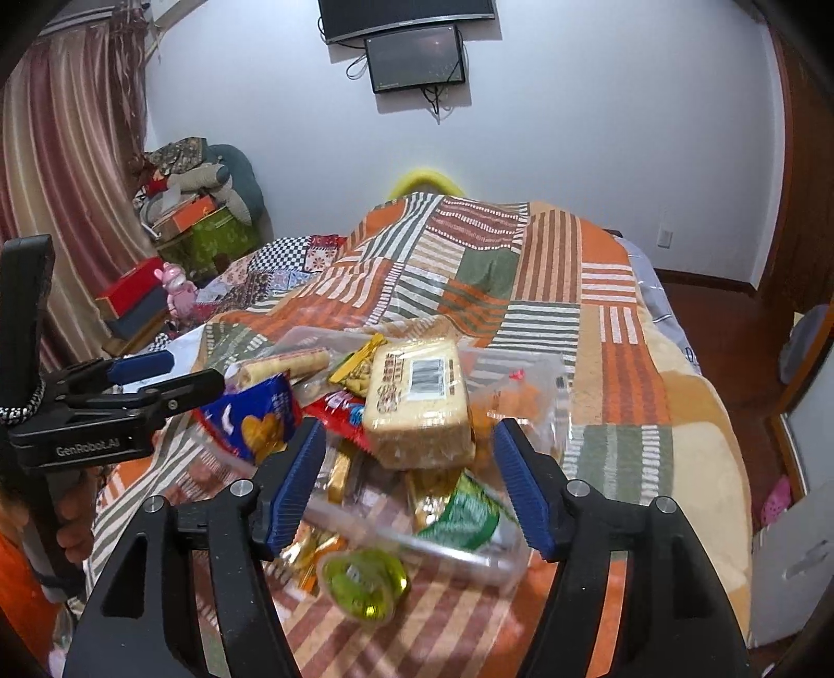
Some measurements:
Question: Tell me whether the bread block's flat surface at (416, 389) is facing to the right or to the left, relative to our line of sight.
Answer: To the left

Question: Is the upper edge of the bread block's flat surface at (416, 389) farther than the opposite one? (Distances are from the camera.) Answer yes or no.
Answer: Yes

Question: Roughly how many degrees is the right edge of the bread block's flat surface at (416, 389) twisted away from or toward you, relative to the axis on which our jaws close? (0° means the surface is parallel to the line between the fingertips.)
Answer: 11° toward me

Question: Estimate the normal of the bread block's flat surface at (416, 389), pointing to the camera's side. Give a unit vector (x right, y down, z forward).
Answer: x=-0.18, y=-0.79, z=-0.58

